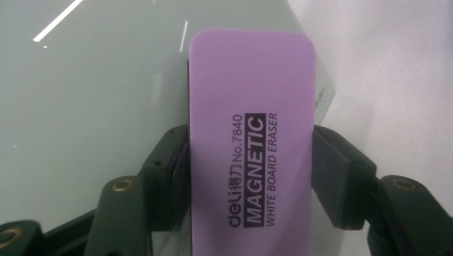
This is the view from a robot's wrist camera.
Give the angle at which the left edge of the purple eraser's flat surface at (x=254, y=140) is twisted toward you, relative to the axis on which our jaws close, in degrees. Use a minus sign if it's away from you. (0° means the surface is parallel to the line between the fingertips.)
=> 6
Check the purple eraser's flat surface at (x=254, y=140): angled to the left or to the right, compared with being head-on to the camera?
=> right
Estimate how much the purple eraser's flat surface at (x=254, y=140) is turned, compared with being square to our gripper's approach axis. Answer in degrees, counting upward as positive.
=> 18
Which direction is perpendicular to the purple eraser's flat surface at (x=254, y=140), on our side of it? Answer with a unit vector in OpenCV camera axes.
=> x=0.10, y=-0.01, z=-0.99
